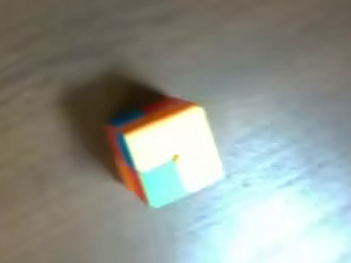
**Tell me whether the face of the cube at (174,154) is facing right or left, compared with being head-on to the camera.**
Right

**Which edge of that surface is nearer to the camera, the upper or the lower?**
Upper

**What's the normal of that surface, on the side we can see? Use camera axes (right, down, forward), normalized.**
(0.38, 0.19, -0.90)

